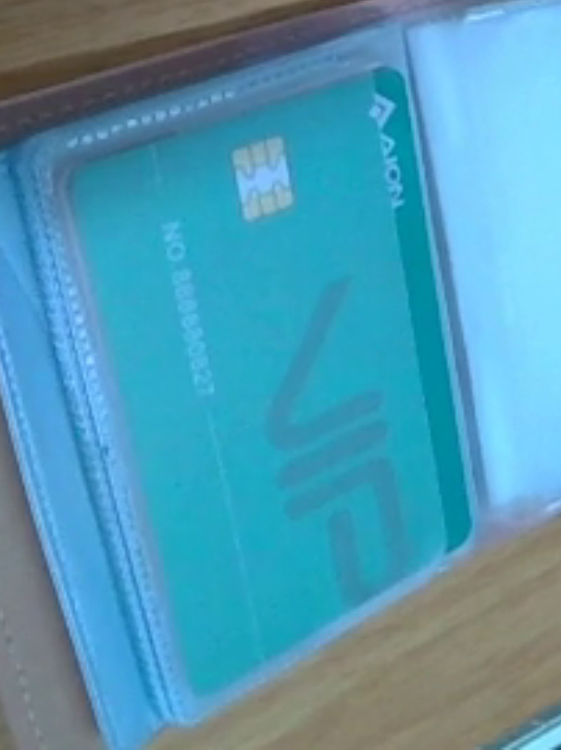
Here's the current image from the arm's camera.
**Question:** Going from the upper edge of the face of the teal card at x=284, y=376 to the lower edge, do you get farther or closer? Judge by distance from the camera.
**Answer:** farther

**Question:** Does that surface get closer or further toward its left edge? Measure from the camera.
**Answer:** closer

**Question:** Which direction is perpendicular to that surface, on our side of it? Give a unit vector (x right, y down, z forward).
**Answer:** (0.47, 0.35, -0.81)

